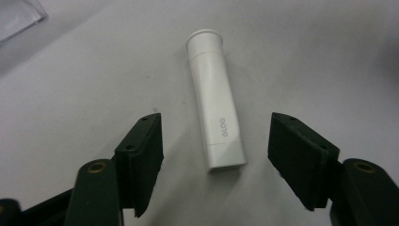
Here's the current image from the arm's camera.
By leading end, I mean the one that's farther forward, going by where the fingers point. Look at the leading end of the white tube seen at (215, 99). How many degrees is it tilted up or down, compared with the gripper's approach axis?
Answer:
up by 48°
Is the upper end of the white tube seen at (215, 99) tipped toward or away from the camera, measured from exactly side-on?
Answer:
away
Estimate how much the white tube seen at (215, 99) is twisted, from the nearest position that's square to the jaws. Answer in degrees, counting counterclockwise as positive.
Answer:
11
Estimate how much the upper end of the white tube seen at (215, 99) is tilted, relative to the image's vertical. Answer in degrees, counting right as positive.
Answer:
-11
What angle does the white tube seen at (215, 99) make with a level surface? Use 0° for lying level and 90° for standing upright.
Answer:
2°
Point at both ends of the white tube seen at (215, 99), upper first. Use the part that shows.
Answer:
(201, 29) and (228, 167)
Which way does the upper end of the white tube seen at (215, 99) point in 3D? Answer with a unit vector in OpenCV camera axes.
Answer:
(-0.14, -0.90, 0.41)
